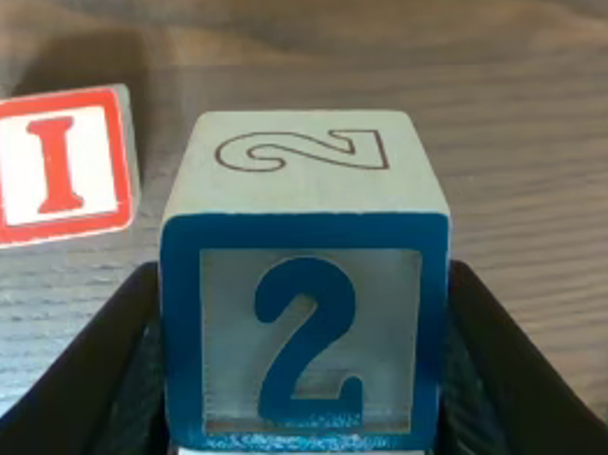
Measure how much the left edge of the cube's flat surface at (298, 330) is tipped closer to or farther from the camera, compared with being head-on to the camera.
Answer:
0 deg
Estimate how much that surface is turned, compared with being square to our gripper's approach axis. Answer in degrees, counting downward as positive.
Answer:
-20
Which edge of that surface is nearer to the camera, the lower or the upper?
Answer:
the upper edge
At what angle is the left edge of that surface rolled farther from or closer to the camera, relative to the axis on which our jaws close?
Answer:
0 deg
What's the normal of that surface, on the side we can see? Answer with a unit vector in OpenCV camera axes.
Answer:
(0.01, 0.35, -0.94)
